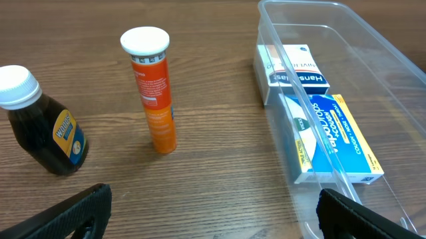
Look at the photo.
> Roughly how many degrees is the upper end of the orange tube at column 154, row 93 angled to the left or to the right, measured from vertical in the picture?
To the left by 11 degrees
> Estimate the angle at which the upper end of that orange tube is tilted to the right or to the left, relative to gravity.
To the right by 1 degree
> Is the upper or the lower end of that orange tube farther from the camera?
The lower end
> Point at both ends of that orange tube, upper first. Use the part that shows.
column 142, row 27 and column 166, row 153
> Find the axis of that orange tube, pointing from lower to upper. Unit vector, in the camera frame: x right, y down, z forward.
[0.06, -0.65, -0.76]
